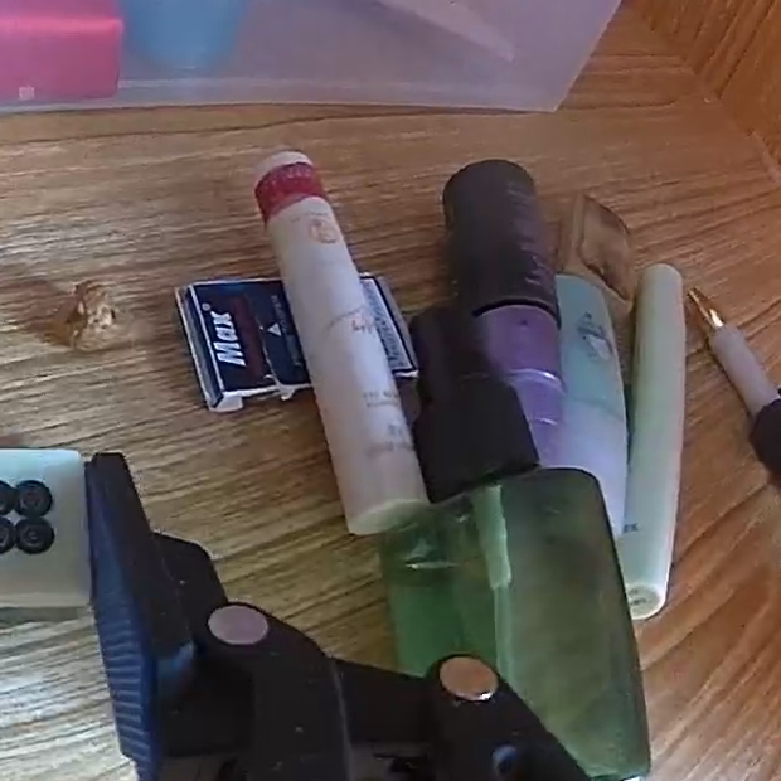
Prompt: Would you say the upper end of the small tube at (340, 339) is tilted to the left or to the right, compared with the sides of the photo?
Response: left

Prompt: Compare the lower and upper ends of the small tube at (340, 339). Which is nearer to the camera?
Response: lower

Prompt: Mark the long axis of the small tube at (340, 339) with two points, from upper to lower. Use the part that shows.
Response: (275, 154) and (392, 529)

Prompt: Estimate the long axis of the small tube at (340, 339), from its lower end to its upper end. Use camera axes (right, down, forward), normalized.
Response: [-0.29, -0.85, 0.43]

